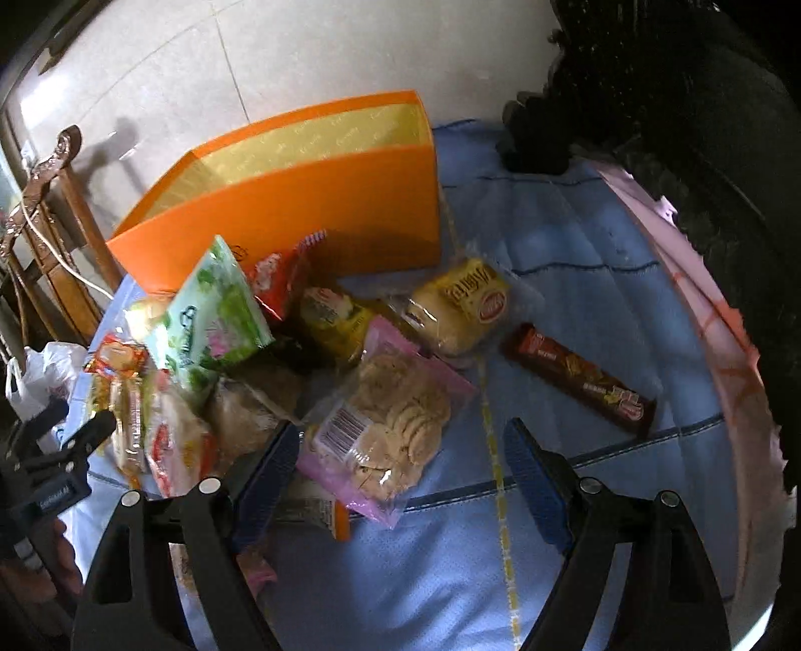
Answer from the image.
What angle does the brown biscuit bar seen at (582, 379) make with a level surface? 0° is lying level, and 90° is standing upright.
1°
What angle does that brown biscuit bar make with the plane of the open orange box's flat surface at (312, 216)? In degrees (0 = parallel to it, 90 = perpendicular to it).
42°
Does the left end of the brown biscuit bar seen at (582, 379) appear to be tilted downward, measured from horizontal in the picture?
Nope
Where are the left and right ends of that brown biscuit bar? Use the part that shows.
(508, 334) and (652, 426)
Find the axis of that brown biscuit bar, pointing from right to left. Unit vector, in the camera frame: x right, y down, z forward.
x=-0.75, y=-0.47, z=0.46
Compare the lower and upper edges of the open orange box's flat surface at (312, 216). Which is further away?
Lower
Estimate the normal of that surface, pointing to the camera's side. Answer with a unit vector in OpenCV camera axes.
x=0.03, y=0.82, z=-0.57
